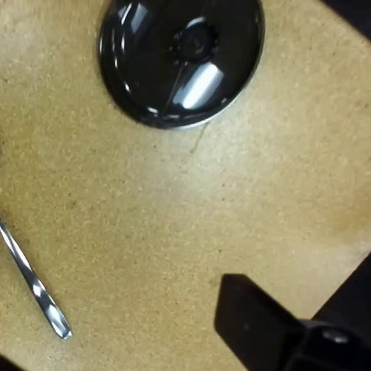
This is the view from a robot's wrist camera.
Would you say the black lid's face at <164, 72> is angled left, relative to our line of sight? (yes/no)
No.
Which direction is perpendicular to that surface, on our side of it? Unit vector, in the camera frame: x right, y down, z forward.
(0.34, 0.23, -0.91)
